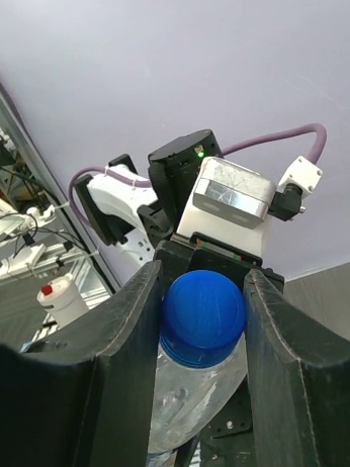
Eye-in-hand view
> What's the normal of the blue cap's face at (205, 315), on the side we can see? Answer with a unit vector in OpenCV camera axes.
(0.06, -0.47, -0.88)
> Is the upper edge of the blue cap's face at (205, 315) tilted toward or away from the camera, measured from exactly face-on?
Away
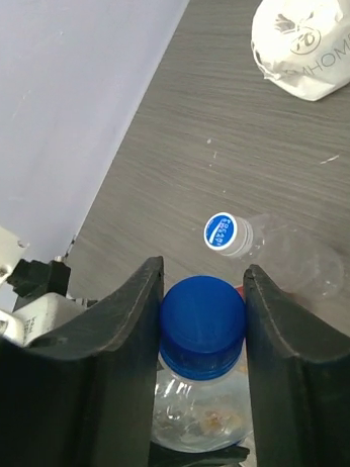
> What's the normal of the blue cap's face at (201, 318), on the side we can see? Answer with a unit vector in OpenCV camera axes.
(-0.01, -0.55, -0.84)
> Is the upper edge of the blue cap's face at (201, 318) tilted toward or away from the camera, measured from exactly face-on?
Away
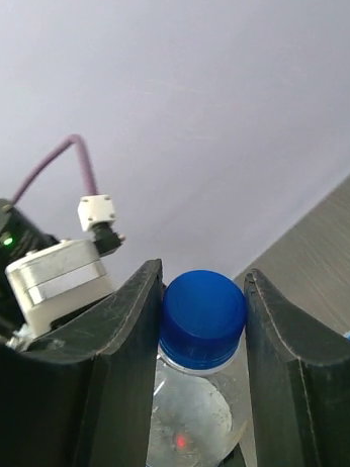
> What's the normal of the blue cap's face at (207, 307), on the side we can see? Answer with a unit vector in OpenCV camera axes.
(0.05, -0.62, -0.78)
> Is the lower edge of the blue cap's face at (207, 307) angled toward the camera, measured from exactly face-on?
Yes
